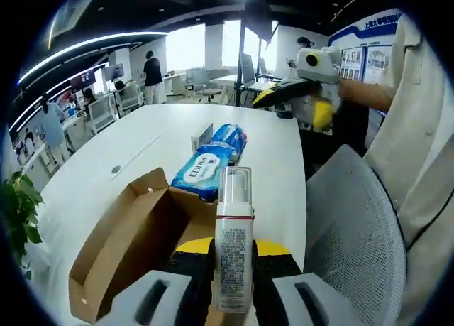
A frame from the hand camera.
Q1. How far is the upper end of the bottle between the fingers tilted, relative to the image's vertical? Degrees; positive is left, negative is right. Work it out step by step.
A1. Ends: upper [234, 167]; lower [233, 312]
Result: 0

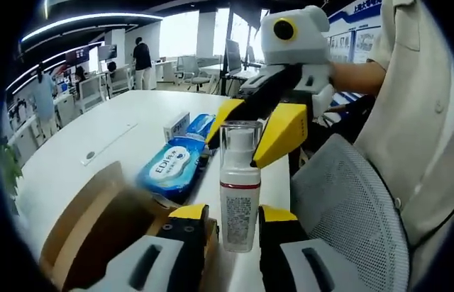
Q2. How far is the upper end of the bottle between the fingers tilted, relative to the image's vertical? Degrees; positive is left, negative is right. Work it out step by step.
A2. Ends: upper [238, 121]; lower [239, 251]
Result: 0

